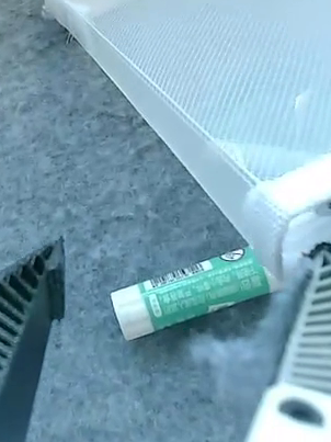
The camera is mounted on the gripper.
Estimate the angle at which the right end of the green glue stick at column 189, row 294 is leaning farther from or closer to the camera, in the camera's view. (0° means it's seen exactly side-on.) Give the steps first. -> Ends: right column 265, row 265; left column 117, row 322
Axis, left to right (right, down, forward): (0.92, -0.37, 0.11)
Result: 6 deg farther.
